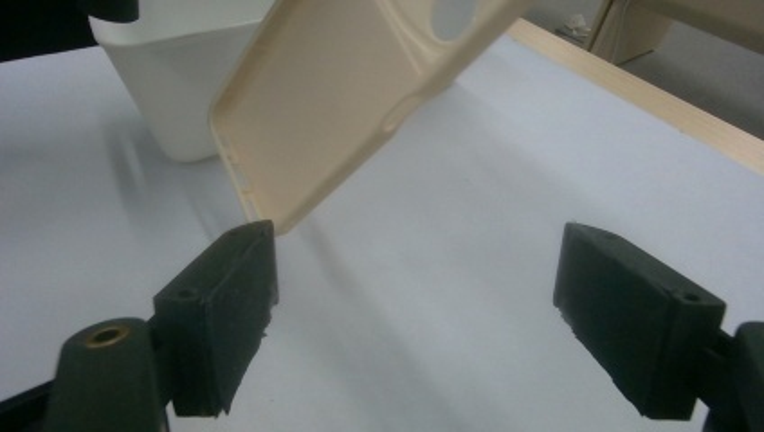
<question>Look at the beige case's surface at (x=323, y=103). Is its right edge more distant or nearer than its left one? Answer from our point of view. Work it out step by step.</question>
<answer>Normal (right, down, forward): x=-0.61, y=-0.02, z=-0.79
Result: Nearer</answer>
